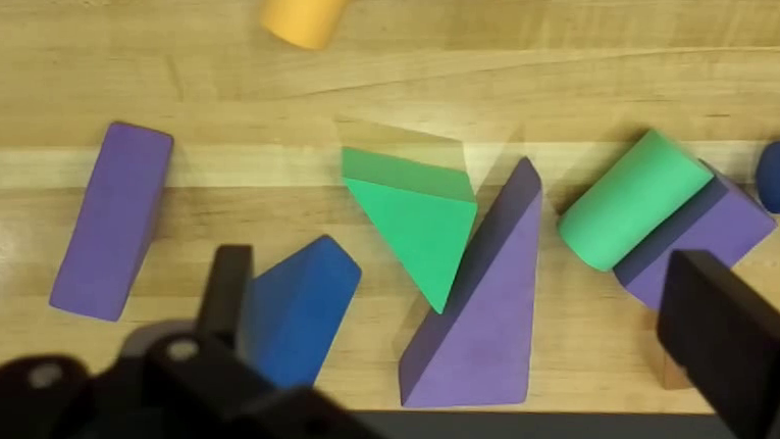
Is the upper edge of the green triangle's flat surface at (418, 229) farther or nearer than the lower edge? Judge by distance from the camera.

nearer

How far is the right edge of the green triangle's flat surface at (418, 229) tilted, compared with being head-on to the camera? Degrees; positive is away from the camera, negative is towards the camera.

5

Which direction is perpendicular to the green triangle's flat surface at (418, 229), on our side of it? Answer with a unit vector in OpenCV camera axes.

(0.04, 0.49, -0.87)

